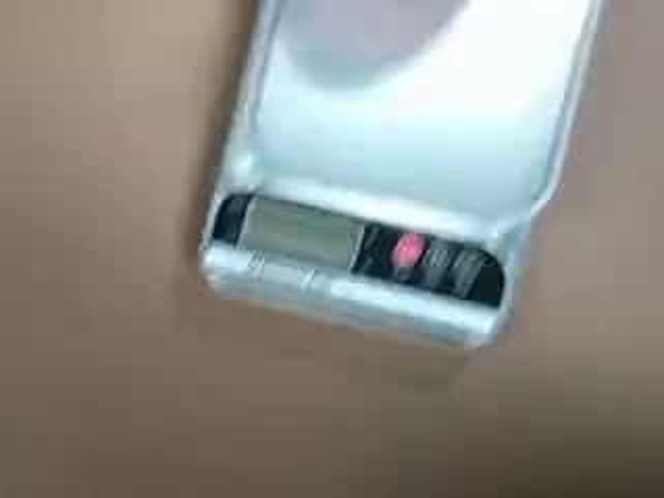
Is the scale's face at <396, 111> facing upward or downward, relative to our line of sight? Upward.
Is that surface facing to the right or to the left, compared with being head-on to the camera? To the right.
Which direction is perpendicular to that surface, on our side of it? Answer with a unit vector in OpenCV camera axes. [0.34, -0.24, -0.91]
